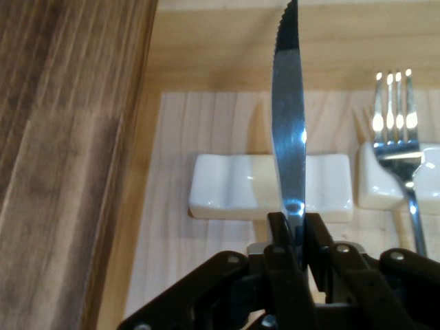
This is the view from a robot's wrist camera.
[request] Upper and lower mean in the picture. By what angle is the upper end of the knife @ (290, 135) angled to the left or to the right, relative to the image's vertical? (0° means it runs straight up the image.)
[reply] left by 2 degrees
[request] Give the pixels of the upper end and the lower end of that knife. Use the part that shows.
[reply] (285, 1) and (295, 263)
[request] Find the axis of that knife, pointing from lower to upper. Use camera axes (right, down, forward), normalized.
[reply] [-0.05, -1.00, -0.05]
